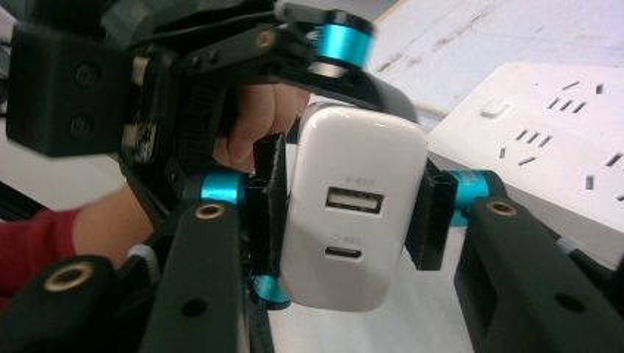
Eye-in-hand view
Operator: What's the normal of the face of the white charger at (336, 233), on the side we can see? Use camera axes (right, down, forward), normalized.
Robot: (0.01, 0.23, -0.97)
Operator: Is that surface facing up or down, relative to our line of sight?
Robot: down
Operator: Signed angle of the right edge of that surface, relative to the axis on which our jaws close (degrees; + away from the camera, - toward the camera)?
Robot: 0
